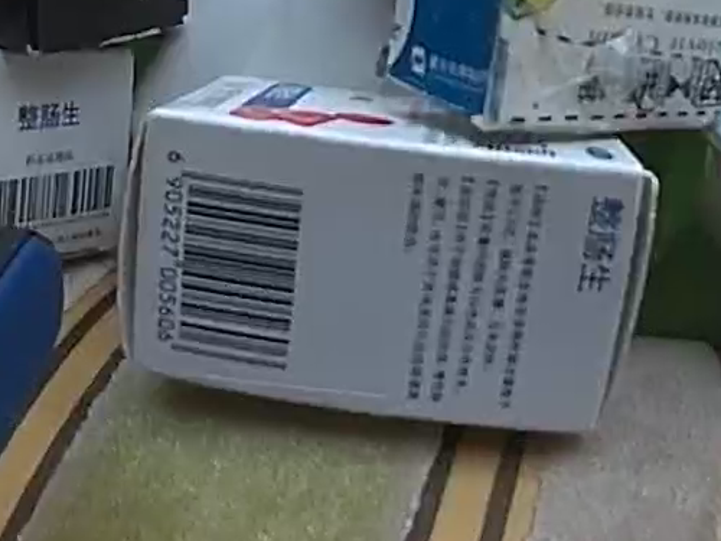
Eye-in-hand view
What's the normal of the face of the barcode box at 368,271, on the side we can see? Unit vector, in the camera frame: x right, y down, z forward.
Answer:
[-0.08, 0.33, -0.94]
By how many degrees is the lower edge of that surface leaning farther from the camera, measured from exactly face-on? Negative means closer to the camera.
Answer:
20
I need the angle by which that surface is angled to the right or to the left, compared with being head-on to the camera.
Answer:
left by 5°
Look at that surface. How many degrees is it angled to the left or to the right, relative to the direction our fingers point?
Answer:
left by 3°
